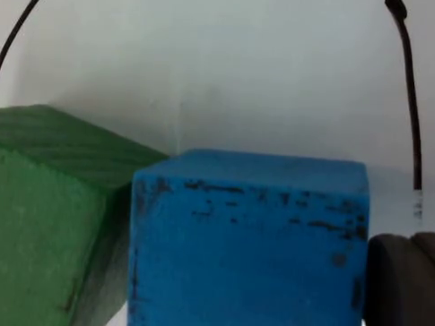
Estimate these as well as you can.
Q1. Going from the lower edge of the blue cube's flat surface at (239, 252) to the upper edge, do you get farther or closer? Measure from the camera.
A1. closer

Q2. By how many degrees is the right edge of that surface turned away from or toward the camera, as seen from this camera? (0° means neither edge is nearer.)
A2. toward the camera by 12°

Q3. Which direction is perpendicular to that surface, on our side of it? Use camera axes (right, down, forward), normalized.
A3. x=-0.24, y=0.10, z=-0.96

